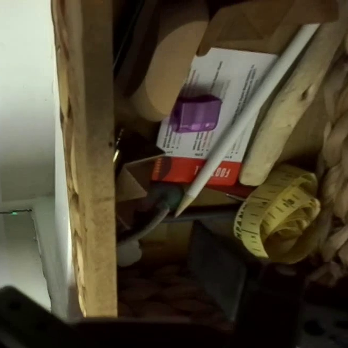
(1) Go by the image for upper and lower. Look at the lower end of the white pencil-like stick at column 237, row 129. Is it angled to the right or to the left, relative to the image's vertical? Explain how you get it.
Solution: Ends: lower column 175, row 215; upper column 312, row 22
Result: left
